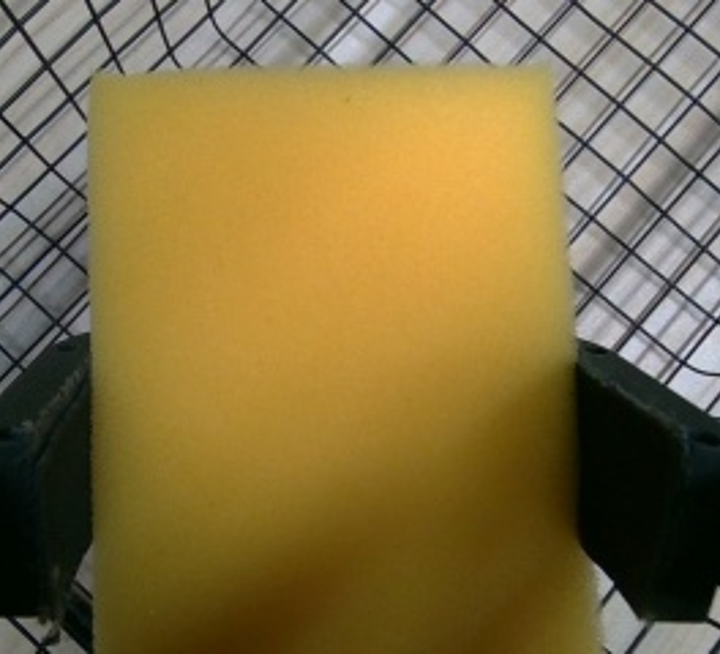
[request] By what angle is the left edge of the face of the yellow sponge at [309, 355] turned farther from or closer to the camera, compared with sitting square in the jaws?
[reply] 2 degrees closer.
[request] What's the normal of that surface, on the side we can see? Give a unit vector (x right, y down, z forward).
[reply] (0.18, -0.03, -0.98)
